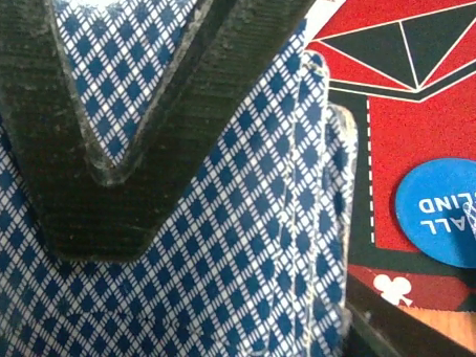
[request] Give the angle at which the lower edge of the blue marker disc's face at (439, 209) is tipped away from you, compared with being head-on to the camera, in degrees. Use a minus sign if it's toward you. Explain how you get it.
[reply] Normal (right, down, forward): [-0.26, -0.17, -0.95]
Result: -7
